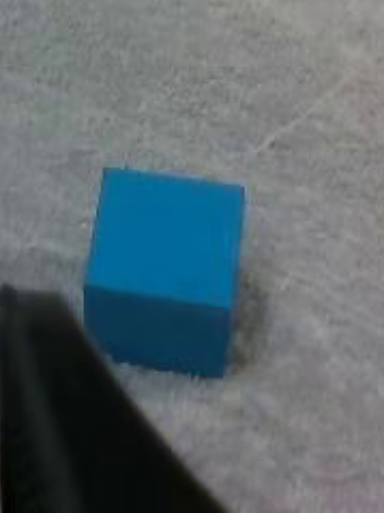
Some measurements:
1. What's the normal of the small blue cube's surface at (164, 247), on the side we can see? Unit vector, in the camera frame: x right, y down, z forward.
[0.01, -0.55, -0.84]
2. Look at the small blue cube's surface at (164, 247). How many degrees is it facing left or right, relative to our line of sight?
0 deg
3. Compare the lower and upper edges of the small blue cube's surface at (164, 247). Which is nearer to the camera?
the lower edge
